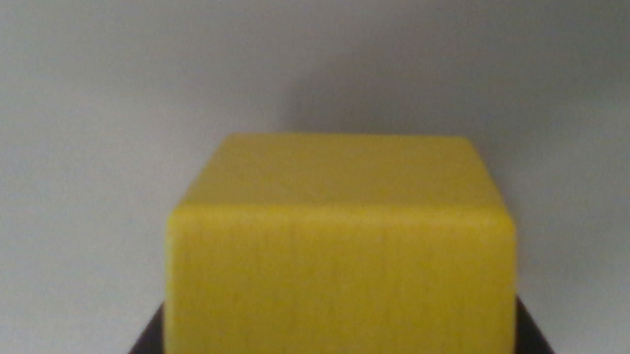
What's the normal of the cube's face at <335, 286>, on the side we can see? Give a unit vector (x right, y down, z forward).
(-0.05, 0.14, -0.99)

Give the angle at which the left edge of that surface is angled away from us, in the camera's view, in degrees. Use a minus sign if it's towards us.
1

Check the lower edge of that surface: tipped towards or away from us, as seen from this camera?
Away from us.

